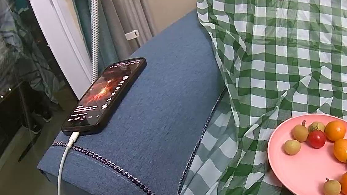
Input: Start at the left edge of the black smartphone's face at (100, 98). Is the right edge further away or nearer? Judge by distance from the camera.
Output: Nearer
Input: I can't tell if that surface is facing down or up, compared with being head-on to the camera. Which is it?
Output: Up
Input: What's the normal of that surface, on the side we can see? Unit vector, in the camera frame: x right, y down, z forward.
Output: x=-0.23, y=-0.81, z=-0.55
